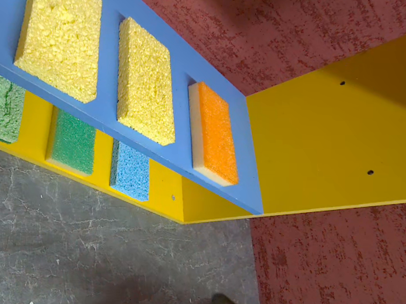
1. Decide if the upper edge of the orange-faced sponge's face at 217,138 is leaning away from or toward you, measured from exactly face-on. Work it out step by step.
Normal (right, down, forward): x=0.85, y=-0.26, z=-0.46
Result: away from me
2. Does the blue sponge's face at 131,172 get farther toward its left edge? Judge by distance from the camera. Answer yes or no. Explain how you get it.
Normal (right, down, forward): x=0.86, y=-0.26, z=-0.45
Result: no
